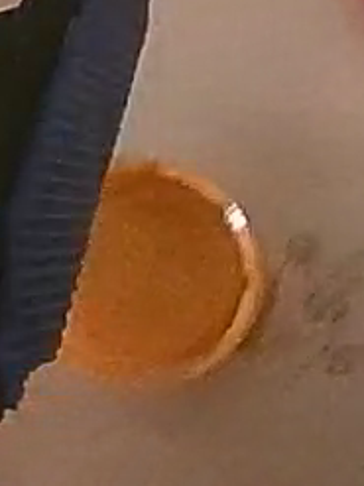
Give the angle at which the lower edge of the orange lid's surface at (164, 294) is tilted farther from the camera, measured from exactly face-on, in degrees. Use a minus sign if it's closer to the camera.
4

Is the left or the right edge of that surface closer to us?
right

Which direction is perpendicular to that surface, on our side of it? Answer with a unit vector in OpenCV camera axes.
x=-0.34, y=0.02, z=-0.94

